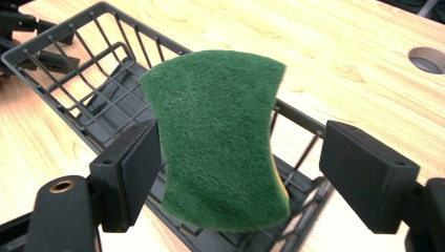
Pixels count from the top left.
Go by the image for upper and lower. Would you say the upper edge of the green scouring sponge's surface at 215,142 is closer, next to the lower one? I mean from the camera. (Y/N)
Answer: Y
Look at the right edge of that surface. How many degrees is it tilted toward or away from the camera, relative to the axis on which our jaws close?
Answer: Toward the camera by 10 deg.
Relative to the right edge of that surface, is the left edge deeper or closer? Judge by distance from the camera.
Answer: Deeper.
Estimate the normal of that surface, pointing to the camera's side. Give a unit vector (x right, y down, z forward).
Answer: [-0.17, 0.17, -0.97]
